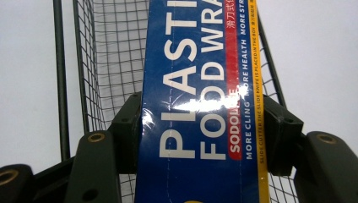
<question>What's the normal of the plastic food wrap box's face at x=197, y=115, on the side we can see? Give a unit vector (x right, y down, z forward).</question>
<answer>[0.00, -0.23, -0.97]</answer>
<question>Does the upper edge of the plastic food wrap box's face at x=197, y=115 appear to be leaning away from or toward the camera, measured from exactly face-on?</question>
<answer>Away from the camera</answer>
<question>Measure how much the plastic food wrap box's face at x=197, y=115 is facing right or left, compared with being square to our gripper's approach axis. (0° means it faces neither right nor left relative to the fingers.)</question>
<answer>0°</answer>
